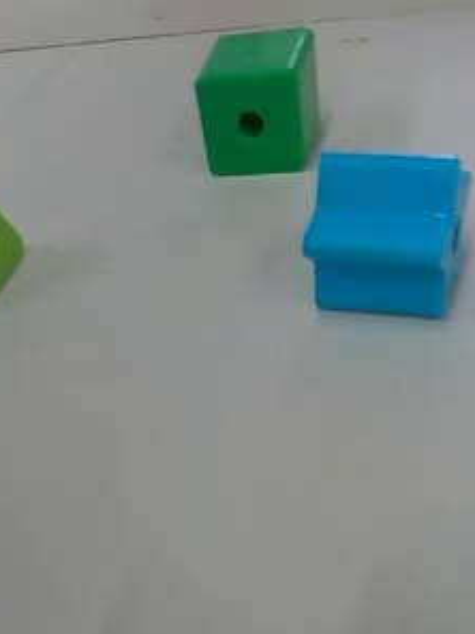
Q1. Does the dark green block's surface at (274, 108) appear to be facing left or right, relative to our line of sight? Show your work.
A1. Normal (right, down, forward): (-0.18, 0.52, -0.84)
Result: left

